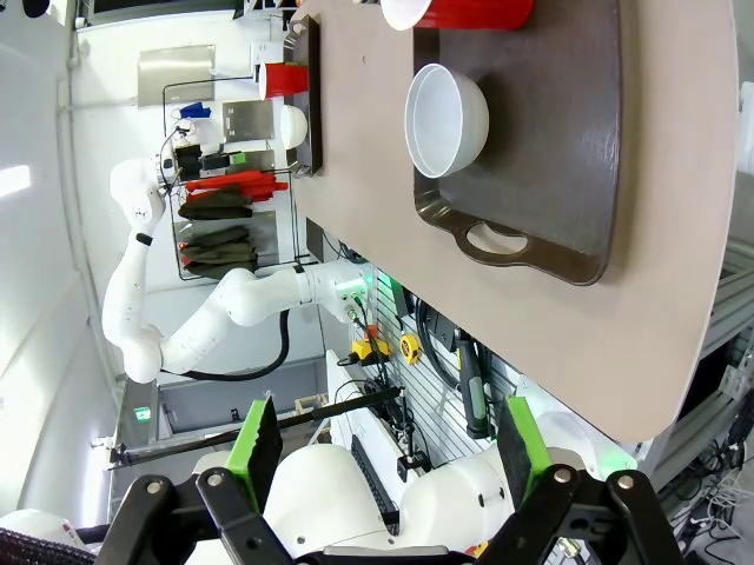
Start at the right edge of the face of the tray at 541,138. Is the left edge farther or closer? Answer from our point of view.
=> farther
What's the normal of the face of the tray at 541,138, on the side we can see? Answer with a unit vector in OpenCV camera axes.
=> [-0.92, 0.15, -0.36]
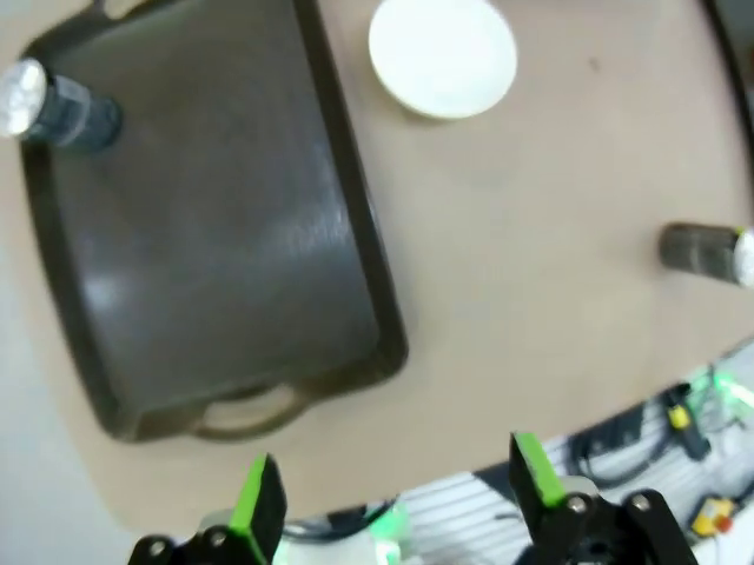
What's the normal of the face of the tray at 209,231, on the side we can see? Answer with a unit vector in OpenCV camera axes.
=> [0.12, 0.14, -0.98]
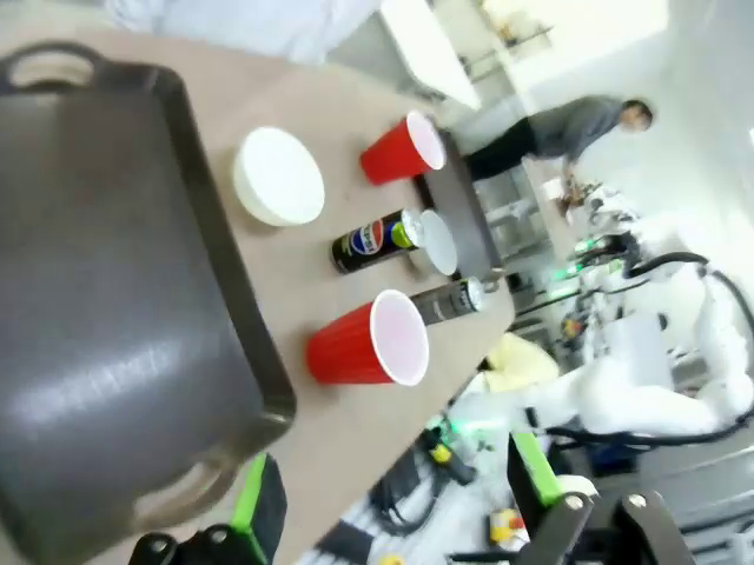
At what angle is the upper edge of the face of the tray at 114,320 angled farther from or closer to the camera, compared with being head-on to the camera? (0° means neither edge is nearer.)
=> farther by 14 degrees
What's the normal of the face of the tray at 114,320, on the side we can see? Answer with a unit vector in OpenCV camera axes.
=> [0.79, -0.29, -0.53]
